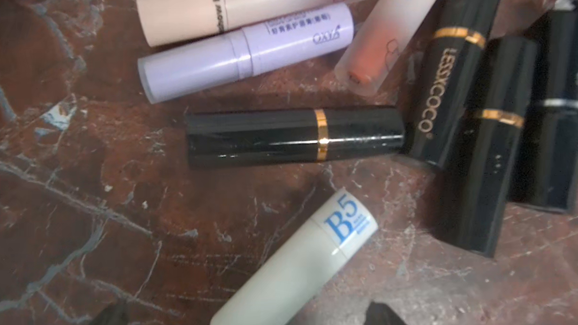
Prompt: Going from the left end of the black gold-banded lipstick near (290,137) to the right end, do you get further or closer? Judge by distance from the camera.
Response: Further.

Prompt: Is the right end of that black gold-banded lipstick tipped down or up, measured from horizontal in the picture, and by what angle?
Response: 4 degrees up.

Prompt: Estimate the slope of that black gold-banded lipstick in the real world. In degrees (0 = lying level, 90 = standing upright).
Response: 1 degree.

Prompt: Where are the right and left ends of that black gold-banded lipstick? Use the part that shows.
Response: (404,130) and (186,144)

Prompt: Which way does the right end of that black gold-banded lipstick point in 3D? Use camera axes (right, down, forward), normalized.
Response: [0.98, -0.07, 0.20]

